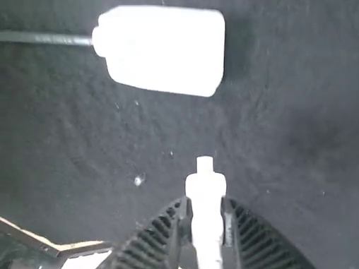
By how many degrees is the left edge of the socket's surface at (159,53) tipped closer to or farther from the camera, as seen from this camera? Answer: Farther by 17 degrees.
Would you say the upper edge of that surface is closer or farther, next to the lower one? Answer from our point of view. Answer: Closer.
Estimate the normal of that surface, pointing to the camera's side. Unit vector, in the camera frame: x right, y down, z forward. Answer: (-0.22, 0.50, -0.84)
